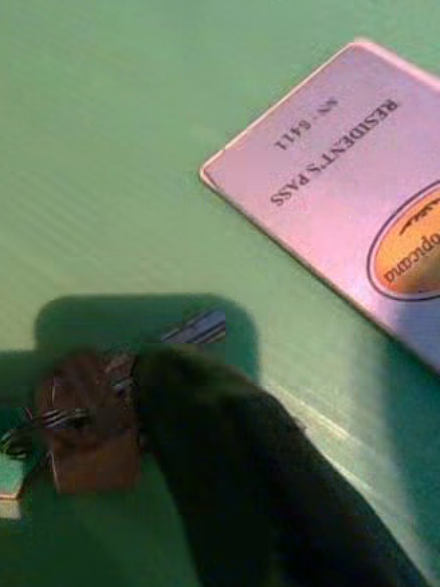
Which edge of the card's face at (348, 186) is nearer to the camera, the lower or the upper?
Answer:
the lower edge
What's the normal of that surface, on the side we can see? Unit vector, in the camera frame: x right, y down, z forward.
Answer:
x=0.07, y=-0.38, z=-0.92
